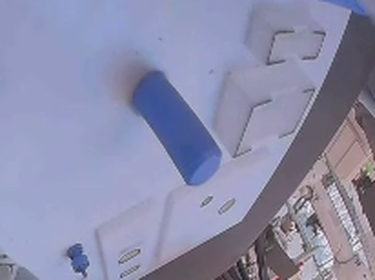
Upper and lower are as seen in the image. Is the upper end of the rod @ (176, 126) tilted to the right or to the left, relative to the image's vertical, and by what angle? 39 deg to the left
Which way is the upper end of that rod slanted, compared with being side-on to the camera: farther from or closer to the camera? farther from the camera
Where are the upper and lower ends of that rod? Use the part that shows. (137, 83) and (211, 174)
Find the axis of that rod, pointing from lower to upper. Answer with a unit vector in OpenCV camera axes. [-0.63, -0.66, 0.40]
